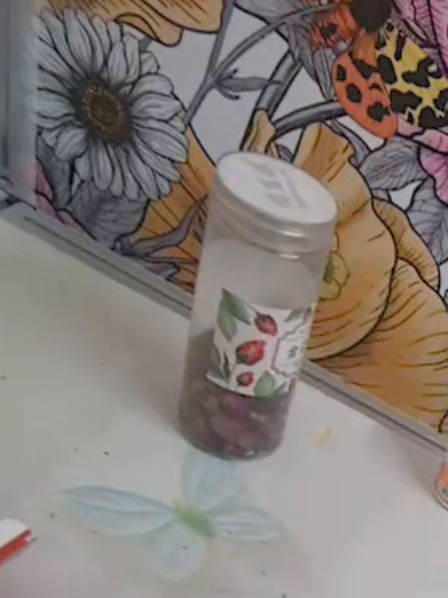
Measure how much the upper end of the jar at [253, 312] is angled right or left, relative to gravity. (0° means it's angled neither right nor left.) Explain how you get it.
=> Ends: upper [280, 159]; lower [228, 457]
Axis, lower to upper (right, down, forward): [0.19, -0.84, -0.50]
Up: [0.19, -0.83, -0.53]
Result: Left by 1 degree
